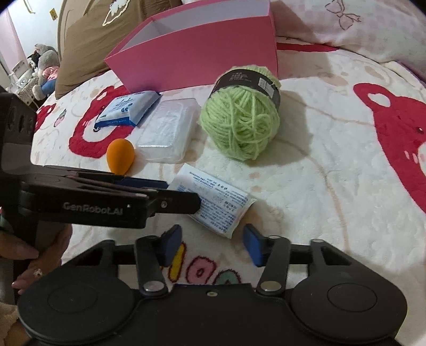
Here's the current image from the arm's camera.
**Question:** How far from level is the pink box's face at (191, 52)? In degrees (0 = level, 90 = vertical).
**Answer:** 85°

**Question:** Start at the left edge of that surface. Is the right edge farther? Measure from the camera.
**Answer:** nope

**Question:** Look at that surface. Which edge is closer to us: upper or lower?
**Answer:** upper

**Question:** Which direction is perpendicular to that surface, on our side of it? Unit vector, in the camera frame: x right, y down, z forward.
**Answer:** (-0.21, 0.89, -0.40)

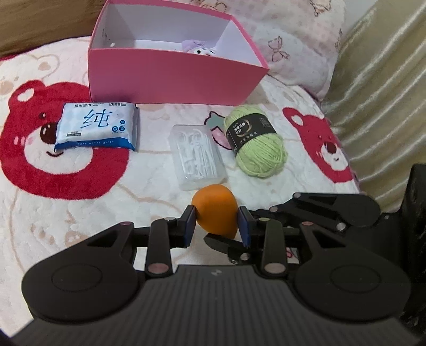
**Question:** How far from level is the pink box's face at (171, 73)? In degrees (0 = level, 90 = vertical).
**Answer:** 87°

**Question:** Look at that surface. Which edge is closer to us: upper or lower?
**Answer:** upper

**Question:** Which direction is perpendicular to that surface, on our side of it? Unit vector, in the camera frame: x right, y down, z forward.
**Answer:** (0.26, 0.93, -0.27)

